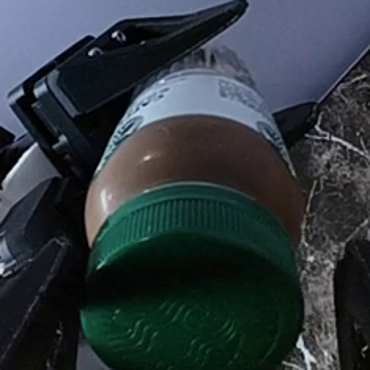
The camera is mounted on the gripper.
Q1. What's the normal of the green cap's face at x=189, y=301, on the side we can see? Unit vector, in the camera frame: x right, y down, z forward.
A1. x=-0.08, y=0.32, z=-0.94

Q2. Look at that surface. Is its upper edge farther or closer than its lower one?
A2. closer

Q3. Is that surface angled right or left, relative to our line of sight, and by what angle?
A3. 5° left

